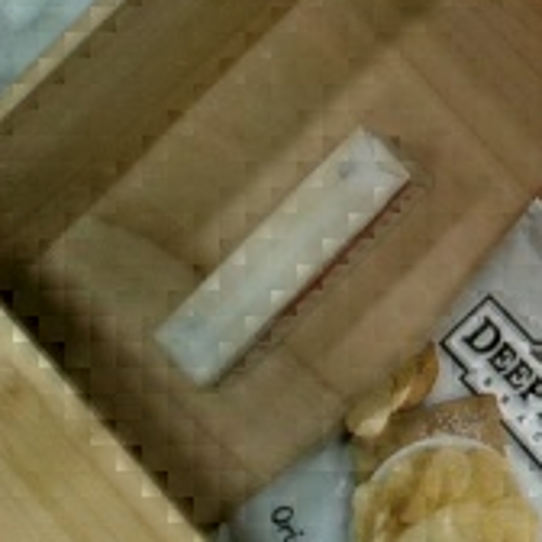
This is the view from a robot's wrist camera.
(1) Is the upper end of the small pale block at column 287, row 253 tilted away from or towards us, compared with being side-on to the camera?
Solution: Towards.
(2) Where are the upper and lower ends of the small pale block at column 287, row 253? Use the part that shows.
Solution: column 390, row 150 and column 175, row 366
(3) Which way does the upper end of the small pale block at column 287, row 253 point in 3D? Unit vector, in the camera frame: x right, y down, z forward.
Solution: [0.65, -0.71, -0.27]
